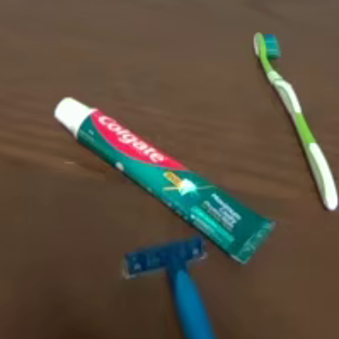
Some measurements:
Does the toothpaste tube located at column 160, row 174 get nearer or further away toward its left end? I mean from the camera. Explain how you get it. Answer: Ends: left column 59, row 104; right column 262, row 245
Axis, right to left (right, down, forward): (-0.79, -0.53, 0.31)
Result: Further away
